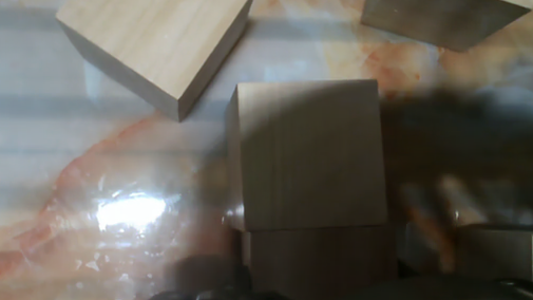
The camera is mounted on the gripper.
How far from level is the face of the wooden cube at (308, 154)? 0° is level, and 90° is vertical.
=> 0 degrees
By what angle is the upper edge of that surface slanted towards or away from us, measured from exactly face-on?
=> 6 degrees away
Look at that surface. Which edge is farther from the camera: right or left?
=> right
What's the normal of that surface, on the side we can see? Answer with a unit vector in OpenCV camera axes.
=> [0.16, -0.12, -0.98]
